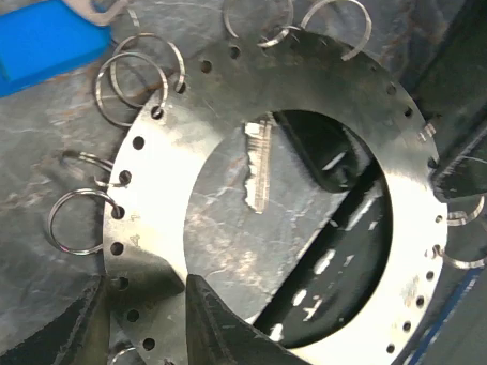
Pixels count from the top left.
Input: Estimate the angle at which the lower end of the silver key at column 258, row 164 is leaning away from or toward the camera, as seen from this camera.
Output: 4 deg toward.
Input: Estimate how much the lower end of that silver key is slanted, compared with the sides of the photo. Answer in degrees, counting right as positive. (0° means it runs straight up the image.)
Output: -1
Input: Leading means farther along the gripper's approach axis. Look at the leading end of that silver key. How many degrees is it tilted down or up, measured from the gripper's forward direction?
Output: 43 deg up.
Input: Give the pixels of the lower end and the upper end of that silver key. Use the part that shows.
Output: column 257, row 213 and column 259, row 114
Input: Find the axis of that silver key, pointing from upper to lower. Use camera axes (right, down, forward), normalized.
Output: [-0.01, 1.00, -0.04]
